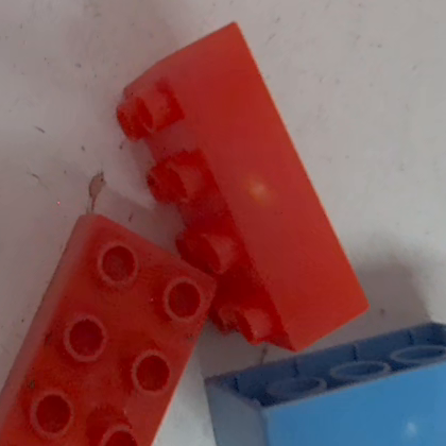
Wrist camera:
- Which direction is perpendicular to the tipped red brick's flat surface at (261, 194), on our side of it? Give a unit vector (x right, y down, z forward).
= (0.37, 0.00, -0.93)
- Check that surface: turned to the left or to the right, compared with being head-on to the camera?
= To the right
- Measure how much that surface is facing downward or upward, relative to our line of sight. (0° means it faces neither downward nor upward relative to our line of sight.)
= 2° upward
